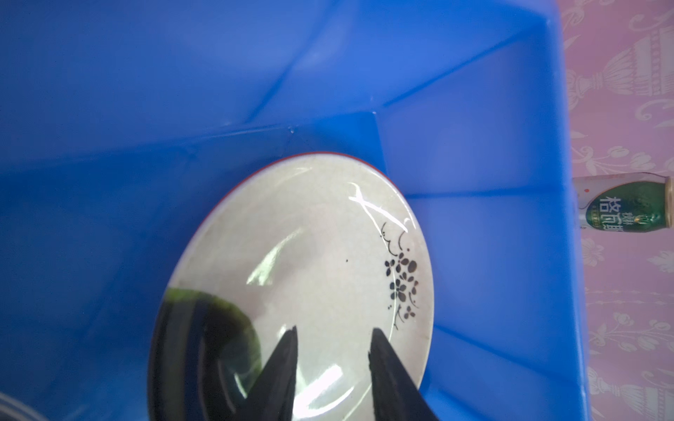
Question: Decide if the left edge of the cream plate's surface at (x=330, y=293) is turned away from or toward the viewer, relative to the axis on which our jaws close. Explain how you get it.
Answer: Normal (right, down, forward): x=0.57, y=0.00, z=-0.82
Line between the fingertips: x=1.00, y=0.00, z=0.02
Result: Toward the viewer.

